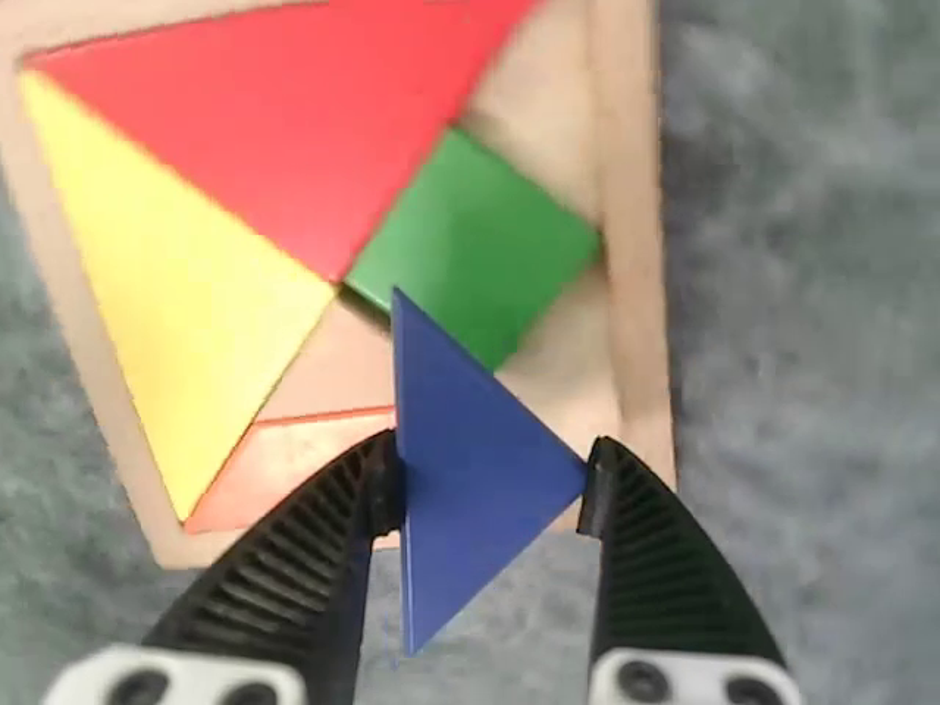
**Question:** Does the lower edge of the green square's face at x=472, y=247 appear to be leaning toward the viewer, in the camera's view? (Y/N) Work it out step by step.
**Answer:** Normal (right, down, forward): (-0.06, 0.34, -0.94)
Result: N

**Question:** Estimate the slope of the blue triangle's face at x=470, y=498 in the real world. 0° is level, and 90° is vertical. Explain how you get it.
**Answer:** Normal (right, down, forward): (0.10, 0.34, -0.94)
Up: (-0.10, 0.39, -0.92)
Result: 12 degrees.

